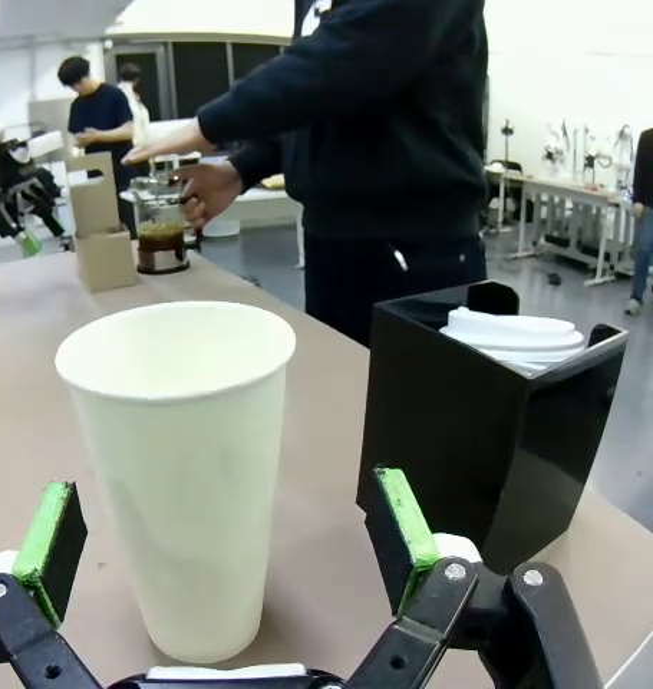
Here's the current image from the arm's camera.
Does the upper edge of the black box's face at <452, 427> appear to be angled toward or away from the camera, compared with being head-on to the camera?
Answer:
Toward the camera
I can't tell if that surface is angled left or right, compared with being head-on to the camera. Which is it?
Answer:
Left
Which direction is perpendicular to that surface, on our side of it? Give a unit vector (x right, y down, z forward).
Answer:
(-0.82, 0.19, -0.54)
